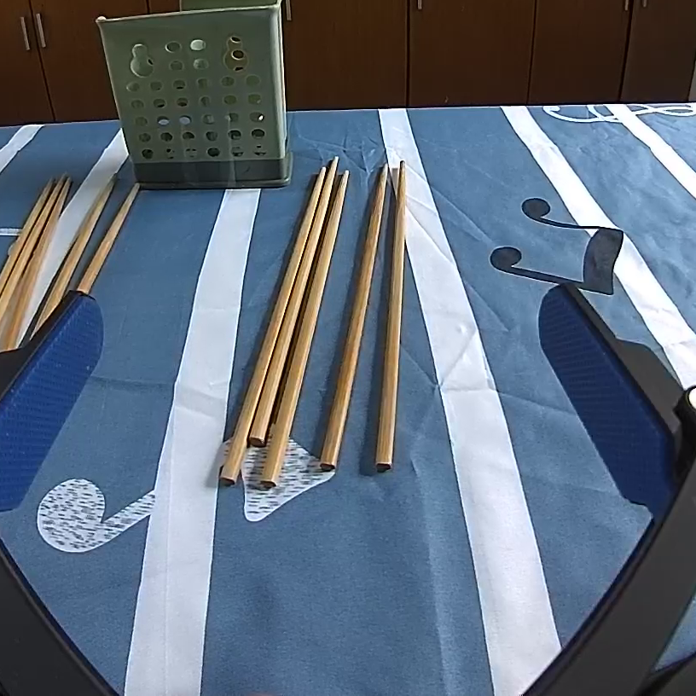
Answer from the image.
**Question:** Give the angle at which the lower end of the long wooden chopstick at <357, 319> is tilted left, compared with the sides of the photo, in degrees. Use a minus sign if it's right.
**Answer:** 11

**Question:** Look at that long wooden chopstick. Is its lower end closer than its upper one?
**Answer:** yes

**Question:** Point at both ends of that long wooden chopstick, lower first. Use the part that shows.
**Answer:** <326, 470> and <383, 165>

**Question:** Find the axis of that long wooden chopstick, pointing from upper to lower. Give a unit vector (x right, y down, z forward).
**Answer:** (-0.14, 0.76, -0.64)

